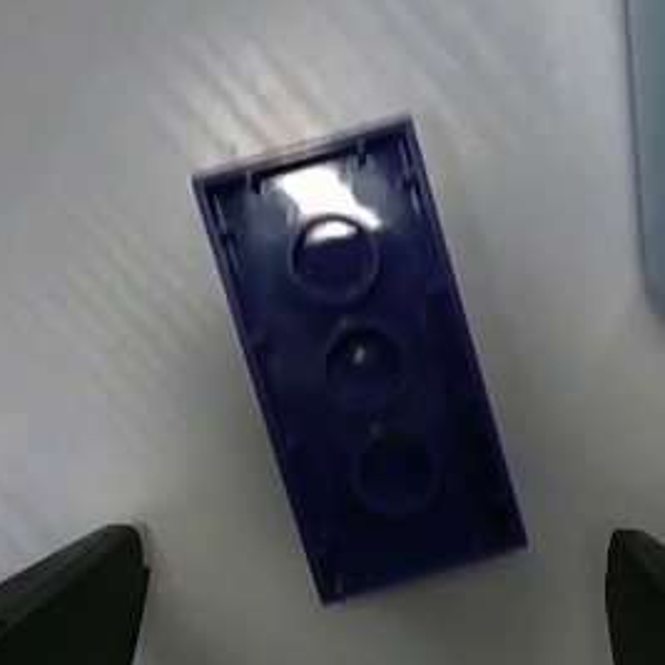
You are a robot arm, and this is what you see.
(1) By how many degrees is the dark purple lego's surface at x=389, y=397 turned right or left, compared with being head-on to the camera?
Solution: 0°
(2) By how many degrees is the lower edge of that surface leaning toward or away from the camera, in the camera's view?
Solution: 4° away from the camera
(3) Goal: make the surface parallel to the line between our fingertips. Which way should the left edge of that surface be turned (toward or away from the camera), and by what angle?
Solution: turn it 2° away from the camera
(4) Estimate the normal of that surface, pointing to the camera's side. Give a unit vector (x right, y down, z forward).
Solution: [-0.05, 0.00, -1.00]
